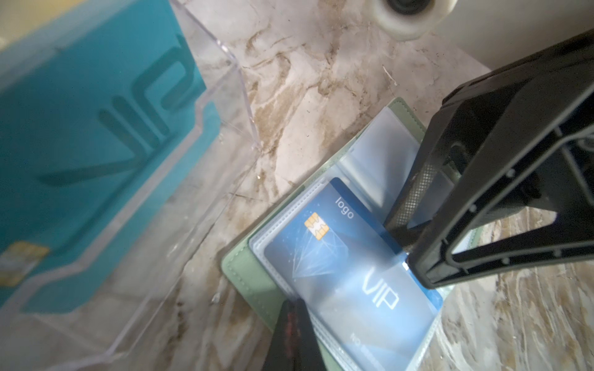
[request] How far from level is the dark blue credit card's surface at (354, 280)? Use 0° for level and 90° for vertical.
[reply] 5°.
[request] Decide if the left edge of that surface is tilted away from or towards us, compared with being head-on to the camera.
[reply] Towards us.
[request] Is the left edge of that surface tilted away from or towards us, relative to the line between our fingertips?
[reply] Towards us.
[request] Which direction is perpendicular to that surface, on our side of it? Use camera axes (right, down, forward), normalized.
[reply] x=0.24, y=-0.26, z=-0.94
